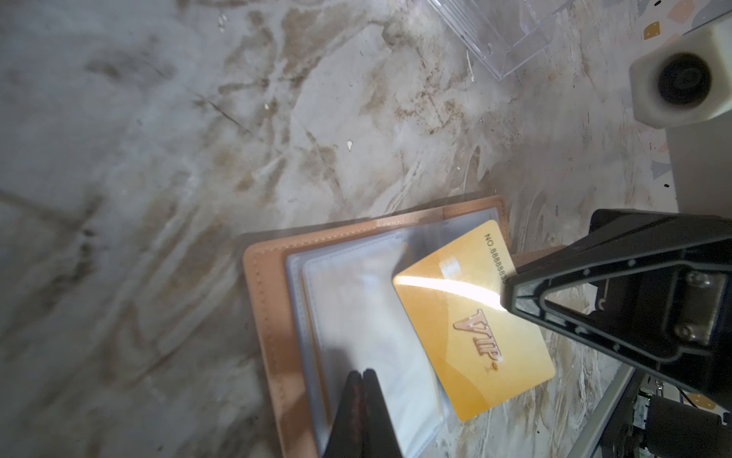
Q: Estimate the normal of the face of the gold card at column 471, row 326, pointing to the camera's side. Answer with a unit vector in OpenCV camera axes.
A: [0.03, 0.11, -0.99]
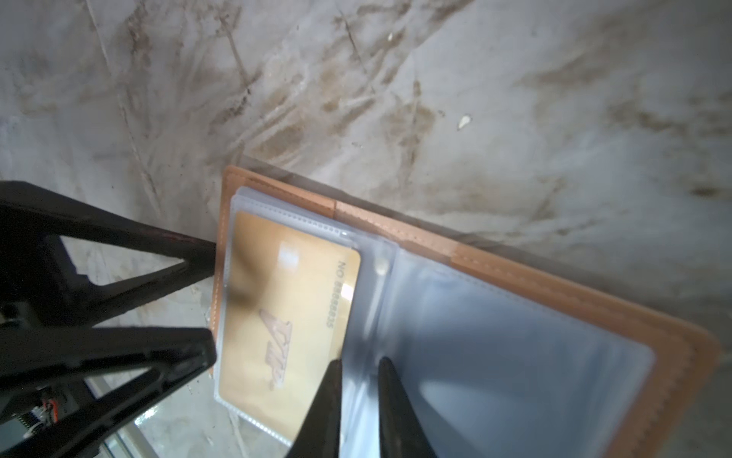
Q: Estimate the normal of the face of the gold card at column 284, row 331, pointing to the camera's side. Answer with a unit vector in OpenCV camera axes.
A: [-0.35, 0.15, -0.92]
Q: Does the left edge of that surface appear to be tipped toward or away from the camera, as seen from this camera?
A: Away
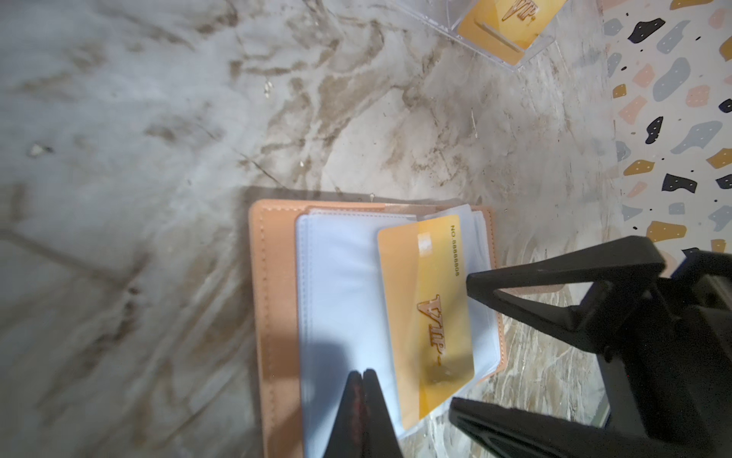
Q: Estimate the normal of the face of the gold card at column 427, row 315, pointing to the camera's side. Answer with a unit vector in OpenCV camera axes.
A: [0.58, -0.07, -0.81]
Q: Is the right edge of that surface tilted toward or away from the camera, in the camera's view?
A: Away
